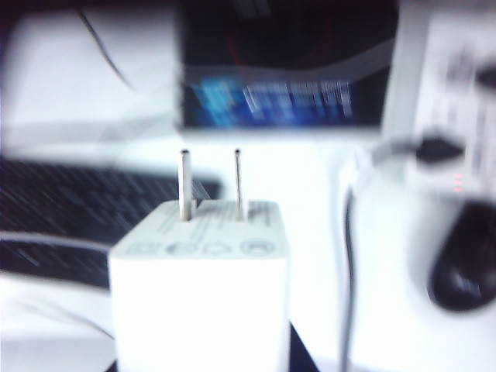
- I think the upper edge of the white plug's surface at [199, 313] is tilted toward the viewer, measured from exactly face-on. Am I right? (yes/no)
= yes
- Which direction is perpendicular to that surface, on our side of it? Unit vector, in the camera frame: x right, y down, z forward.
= [-0.03, 0.18, -0.98]
